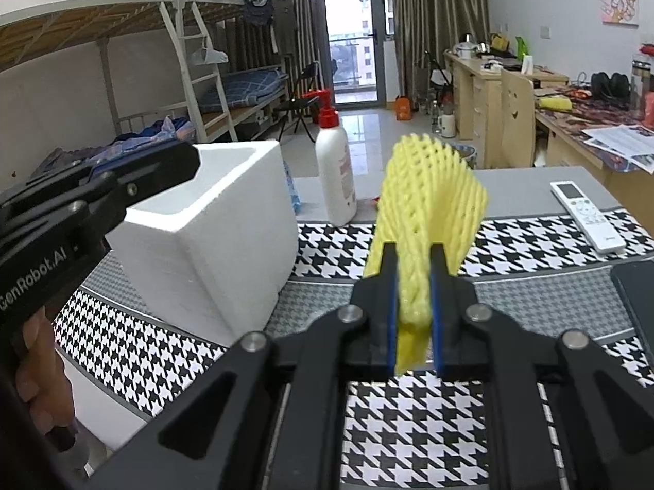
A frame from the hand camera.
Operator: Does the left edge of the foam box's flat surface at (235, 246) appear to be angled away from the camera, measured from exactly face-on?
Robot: no
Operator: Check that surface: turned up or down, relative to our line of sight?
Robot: down
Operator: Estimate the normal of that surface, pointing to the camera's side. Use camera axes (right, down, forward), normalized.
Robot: [0.93, 0.08, -0.36]
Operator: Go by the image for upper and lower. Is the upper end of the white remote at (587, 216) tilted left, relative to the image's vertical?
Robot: yes
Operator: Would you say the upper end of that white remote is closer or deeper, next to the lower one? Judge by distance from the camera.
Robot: deeper
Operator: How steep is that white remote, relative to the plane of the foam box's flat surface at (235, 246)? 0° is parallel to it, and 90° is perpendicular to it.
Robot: 7°
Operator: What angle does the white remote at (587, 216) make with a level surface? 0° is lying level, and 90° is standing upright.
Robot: 0°
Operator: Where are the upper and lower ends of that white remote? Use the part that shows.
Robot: (556, 178) and (617, 256)
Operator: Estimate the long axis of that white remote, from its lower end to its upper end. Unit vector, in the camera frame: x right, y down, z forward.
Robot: [0.21, -0.63, 0.75]
